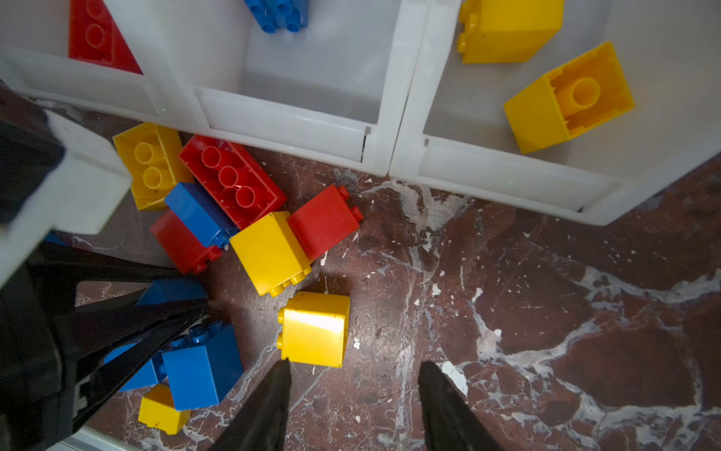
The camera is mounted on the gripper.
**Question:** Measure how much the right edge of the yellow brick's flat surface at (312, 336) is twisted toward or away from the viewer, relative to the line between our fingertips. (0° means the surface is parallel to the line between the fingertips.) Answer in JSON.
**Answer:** {"direction": "toward", "degrees": 6}

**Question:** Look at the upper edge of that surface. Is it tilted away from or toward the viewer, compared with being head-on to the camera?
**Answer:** Toward.

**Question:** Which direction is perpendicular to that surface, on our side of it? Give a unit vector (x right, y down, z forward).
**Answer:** (-0.05, 0.08, -1.00)

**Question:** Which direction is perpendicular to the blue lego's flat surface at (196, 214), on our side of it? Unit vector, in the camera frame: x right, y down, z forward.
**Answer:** (-0.04, 0.08, -1.00)

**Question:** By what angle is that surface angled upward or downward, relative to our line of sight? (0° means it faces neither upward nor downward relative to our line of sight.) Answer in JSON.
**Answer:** {"direction": "down", "degrees": 3}

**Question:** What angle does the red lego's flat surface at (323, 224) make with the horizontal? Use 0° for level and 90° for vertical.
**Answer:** 1°.

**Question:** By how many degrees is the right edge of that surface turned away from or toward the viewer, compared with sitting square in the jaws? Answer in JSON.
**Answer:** {"direction": "toward", "degrees": 6}

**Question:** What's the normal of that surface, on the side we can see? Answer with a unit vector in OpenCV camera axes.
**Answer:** (-0.05, 0.08, -1.00)

